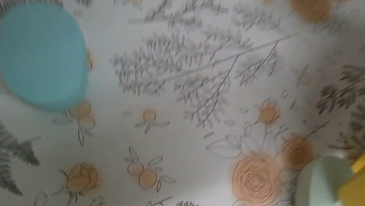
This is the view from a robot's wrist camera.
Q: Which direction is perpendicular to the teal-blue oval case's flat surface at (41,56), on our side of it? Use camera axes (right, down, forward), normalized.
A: (0.17, -0.32, -0.93)
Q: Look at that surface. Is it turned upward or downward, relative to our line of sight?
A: Upward
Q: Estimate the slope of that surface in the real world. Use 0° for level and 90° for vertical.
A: 3 degrees
